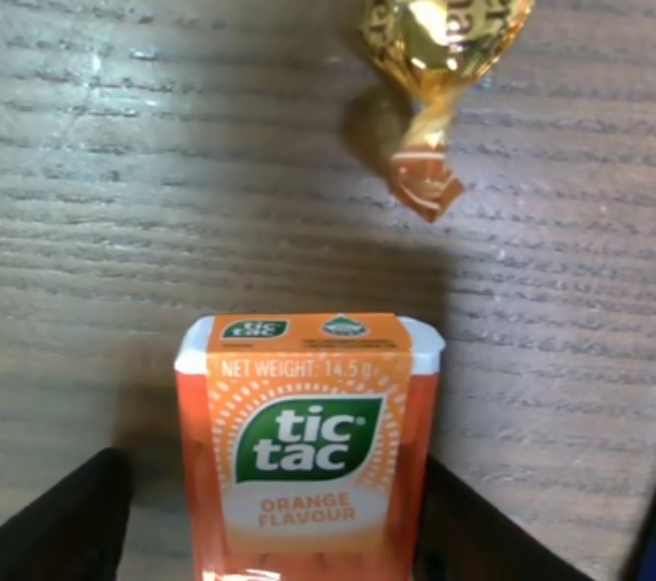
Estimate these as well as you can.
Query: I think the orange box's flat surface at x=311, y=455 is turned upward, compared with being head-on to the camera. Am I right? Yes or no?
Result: no
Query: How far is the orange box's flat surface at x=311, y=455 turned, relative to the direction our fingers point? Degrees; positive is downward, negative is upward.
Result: -9
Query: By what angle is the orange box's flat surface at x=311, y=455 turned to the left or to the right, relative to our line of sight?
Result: right by 7 degrees
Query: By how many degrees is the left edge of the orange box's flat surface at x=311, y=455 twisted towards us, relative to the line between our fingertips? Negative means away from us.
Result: 4
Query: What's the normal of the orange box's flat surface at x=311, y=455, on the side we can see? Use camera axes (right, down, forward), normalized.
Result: x=0.14, y=0.29, z=-0.95
